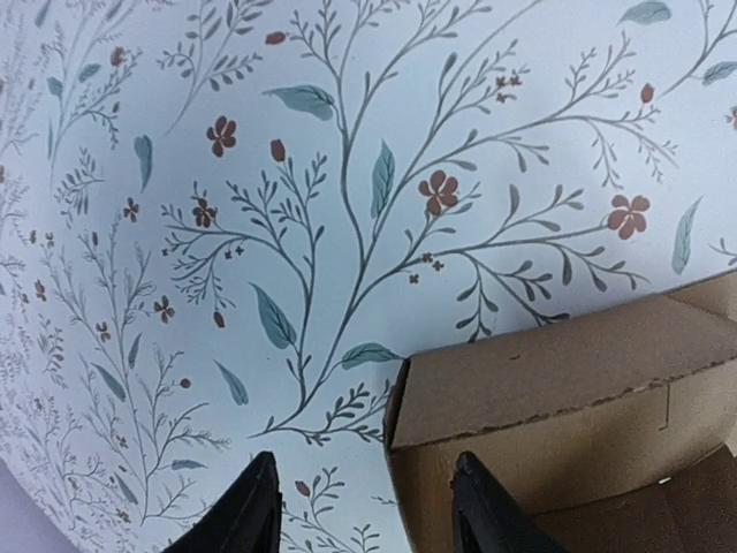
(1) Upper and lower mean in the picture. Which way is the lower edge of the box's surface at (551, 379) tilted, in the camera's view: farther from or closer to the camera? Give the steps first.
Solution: Normal (right, down, forward): [-0.27, -0.95, -0.14]
Result: Closer.
